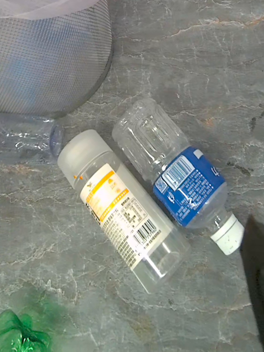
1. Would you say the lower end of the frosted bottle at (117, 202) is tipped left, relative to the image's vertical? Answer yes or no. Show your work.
Ends: lower (170, 275); upper (72, 138)
Result: No
